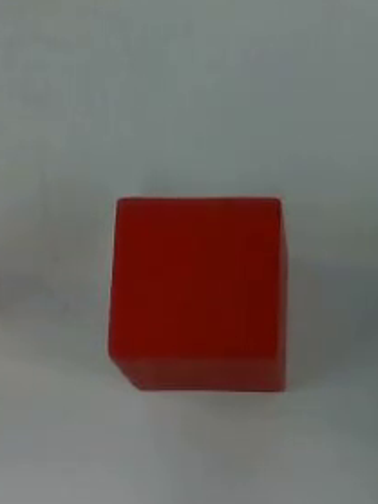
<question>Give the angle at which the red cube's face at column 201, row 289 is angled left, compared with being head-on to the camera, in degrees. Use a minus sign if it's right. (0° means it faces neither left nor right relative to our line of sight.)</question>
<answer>8</answer>
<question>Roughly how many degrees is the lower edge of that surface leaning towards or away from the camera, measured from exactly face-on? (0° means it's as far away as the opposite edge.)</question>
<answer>towards the camera by 18 degrees</answer>
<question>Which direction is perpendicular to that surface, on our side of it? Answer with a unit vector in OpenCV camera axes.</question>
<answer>x=-0.14, y=-0.33, z=-0.93</answer>
